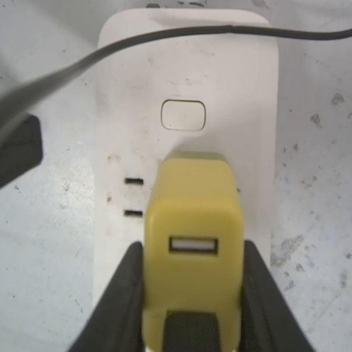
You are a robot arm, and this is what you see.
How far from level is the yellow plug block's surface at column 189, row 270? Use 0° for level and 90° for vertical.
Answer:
5°
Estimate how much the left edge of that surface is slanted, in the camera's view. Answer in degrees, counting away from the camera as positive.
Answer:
2
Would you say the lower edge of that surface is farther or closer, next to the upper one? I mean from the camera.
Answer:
farther
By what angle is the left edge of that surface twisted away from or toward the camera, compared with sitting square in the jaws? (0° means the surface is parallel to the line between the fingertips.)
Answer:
away by 1°
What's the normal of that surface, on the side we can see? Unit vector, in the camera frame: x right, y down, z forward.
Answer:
x=-0.08, y=0.26, z=-0.96
